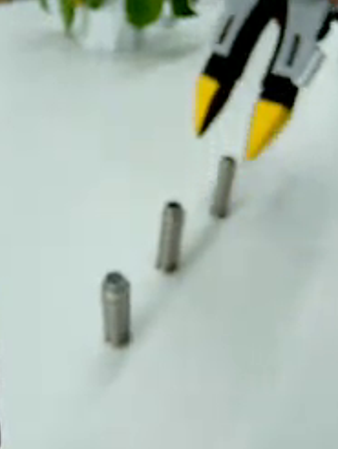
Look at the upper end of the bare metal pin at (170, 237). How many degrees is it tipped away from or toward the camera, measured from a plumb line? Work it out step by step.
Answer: Ends: upper (175, 201); lower (166, 272)
Axis, lower to upper (right, down, forward): [0.09, -0.76, -0.64]
Up: [0.09, -0.76, -0.65]
Result: 0°.
